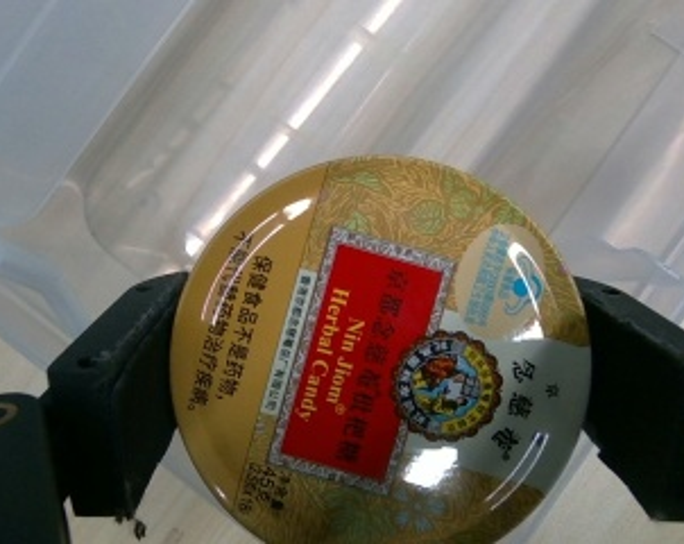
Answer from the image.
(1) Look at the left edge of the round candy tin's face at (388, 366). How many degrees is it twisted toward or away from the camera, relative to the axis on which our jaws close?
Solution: 2° away
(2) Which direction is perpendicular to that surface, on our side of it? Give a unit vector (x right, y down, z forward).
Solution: (0.00, 0.02, -1.00)
